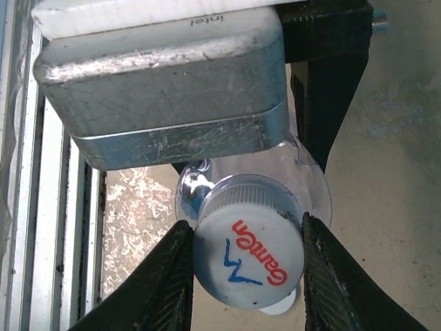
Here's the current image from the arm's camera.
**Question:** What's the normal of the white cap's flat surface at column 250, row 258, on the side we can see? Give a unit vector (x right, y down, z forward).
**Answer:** (-0.13, 0.36, -0.92)

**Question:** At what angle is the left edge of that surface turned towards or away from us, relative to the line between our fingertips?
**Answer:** Away from us by 3°

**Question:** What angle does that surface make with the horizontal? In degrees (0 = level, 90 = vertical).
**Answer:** 21°

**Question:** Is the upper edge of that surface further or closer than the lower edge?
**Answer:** Closer

